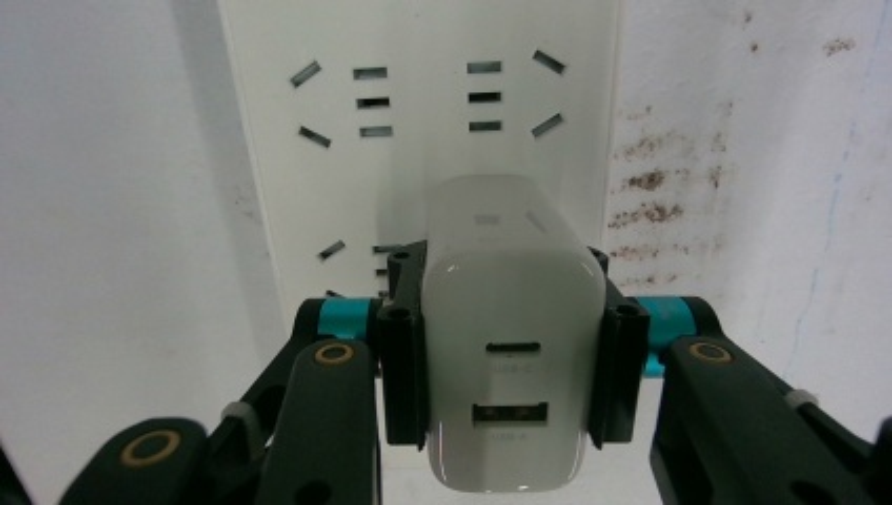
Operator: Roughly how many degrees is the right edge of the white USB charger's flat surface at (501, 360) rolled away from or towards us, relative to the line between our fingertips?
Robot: away from us by 1°
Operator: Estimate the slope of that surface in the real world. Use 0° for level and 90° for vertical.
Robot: 1°
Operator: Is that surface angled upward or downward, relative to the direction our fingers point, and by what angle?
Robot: downward by 3°
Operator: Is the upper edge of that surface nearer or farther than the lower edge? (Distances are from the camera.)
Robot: nearer
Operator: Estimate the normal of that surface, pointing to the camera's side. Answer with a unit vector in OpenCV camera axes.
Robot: [0.01, 0.36, -0.93]
